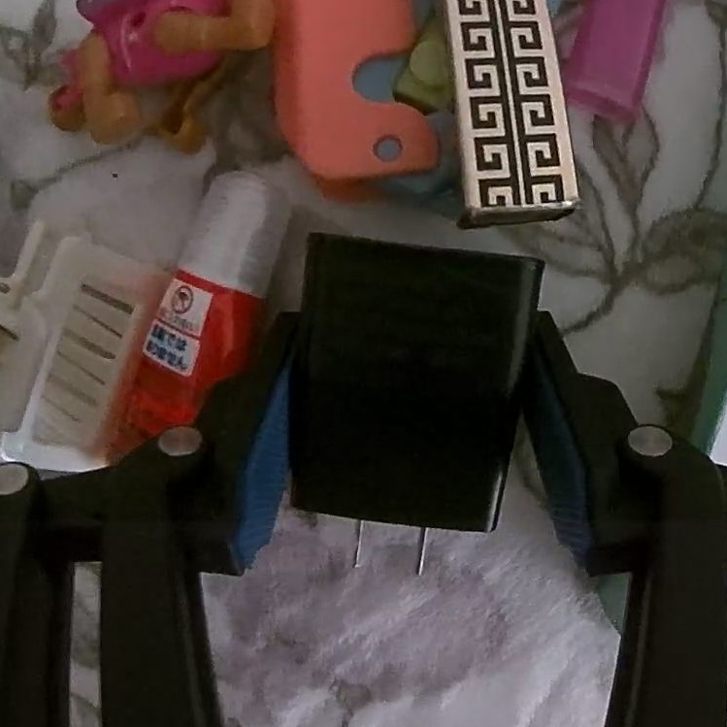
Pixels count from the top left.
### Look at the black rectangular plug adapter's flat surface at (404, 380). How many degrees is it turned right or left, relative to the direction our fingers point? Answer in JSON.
{"direction": "left", "degrees": 1}

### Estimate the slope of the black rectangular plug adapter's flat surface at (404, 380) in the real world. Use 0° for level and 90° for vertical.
10 degrees

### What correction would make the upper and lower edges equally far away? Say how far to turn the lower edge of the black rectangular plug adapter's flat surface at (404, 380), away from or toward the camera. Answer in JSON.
{"turn": "toward", "degrees": 15}

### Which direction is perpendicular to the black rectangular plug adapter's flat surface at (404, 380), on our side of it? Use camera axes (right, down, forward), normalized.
(-0.09, 0.23, -0.97)

